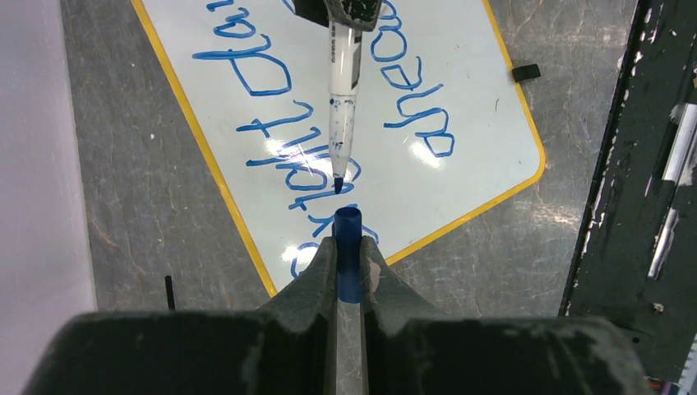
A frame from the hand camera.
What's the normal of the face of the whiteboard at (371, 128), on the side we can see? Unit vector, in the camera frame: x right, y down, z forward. (0.32, -0.05, -0.95)
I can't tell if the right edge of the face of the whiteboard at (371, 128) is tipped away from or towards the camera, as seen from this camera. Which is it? Away from the camera
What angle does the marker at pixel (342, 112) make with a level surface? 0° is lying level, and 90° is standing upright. 13 degrees
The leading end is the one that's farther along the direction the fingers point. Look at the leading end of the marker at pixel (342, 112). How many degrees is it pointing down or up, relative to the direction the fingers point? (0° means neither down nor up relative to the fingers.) 68 degrees up
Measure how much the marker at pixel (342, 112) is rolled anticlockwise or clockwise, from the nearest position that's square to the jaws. 5 degrees clockwise
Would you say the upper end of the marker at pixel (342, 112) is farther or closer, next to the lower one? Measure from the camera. Closer
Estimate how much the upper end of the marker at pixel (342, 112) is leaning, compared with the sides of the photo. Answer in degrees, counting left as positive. -3
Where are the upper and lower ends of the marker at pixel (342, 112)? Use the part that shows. (347, 22) and (337, 193)
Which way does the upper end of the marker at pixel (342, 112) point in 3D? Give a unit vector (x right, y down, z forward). (0.07, -0.88, -0.48)
